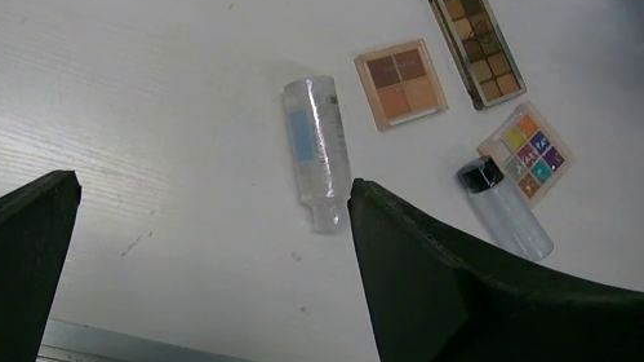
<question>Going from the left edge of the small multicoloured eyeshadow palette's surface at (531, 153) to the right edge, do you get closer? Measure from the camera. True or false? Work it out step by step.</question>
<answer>Normal (right, down, forward): x=0.38, y=-0.10, z=-0.92
Result: false</answer>
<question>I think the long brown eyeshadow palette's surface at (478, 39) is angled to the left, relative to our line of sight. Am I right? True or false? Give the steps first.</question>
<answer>Normal (right, down, forward): x=0.35, y=-0.07, z=-0.93
Result: false</answer>
